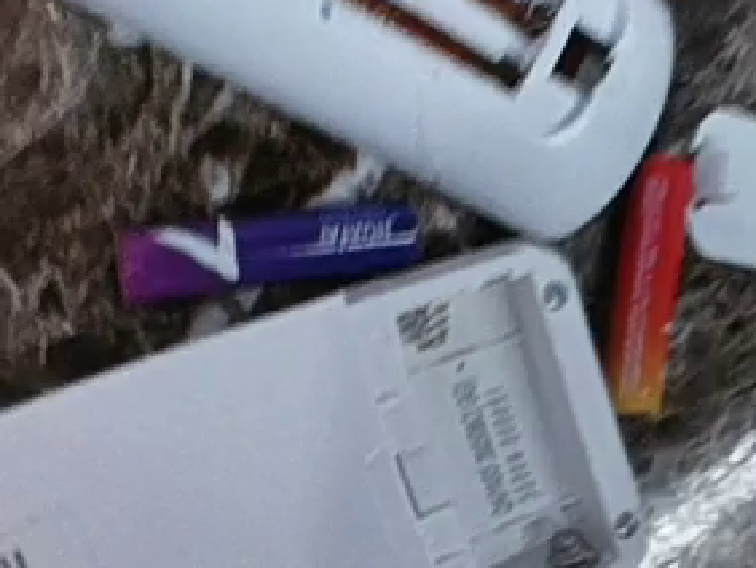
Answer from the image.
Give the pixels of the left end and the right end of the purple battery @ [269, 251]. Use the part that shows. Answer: [120, 269] and [418, 237]
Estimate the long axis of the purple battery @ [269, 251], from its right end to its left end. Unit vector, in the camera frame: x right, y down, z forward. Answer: (-0.97, 0.09, -0.23)
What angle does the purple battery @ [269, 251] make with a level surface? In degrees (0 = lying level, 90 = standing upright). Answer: 1 degree.
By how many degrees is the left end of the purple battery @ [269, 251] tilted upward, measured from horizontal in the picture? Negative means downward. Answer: -6
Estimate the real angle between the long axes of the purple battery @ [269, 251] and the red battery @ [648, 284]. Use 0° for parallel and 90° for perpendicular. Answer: 73 degrees.
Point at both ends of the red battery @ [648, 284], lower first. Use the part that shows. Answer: [633, 415] and [667, 154]
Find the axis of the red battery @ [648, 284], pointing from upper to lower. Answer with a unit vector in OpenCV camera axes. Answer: (-0.16, 0.98, -0.15)
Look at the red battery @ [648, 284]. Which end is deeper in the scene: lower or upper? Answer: Upper.
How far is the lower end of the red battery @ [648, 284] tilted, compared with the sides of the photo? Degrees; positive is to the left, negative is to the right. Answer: 7
